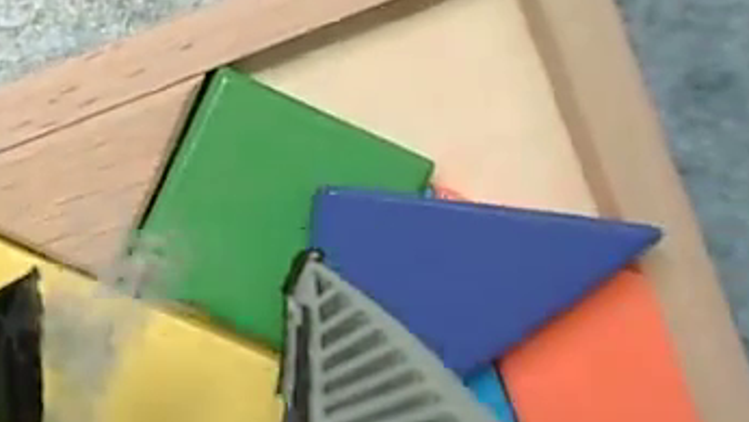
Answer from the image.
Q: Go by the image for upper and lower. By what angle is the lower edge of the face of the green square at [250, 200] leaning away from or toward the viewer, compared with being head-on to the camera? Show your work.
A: Normal (right, down, forward): x=0.23, y=0.11, z=-0.97
Result: 6 degrees away
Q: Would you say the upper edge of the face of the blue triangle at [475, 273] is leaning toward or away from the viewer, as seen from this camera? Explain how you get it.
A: Normal (right, down, forward): x=0.16, y=0.20, z=-0.97
Result: Toward
